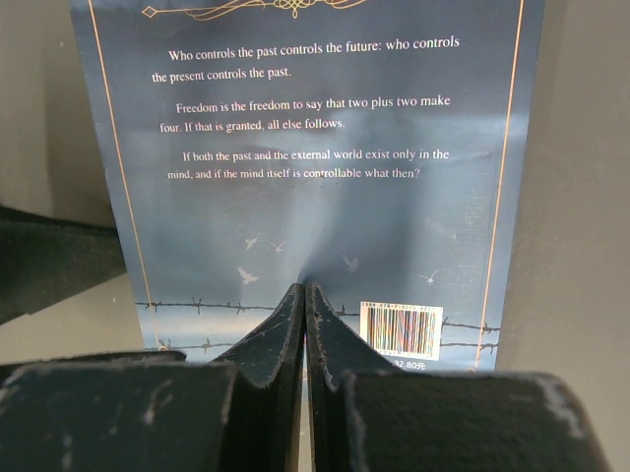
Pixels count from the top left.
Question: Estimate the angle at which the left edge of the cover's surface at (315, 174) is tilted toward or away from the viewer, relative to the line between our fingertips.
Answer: 8° away.

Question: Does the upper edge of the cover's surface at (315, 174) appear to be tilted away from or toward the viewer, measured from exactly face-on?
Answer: Toward.

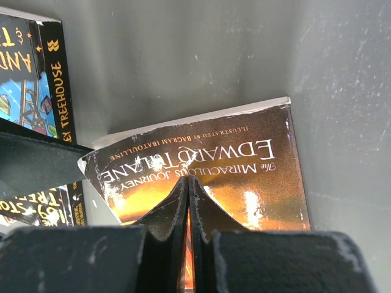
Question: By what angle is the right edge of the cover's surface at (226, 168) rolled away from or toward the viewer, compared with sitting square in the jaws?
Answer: 16° toward.

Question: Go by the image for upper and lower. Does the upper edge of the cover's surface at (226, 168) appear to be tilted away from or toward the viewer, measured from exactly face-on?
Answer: Toward.

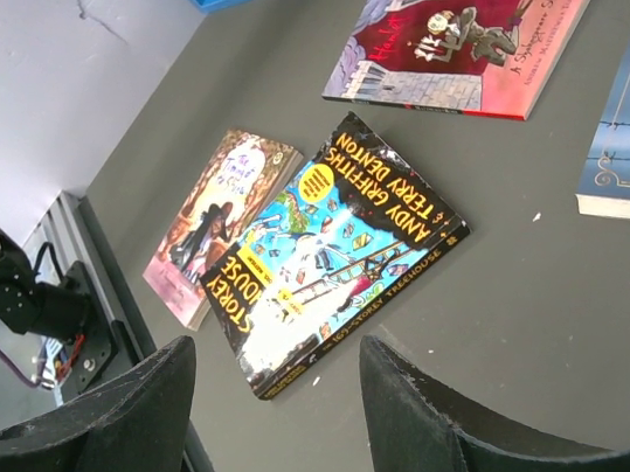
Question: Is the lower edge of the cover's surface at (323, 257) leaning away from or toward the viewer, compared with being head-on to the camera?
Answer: Toward.

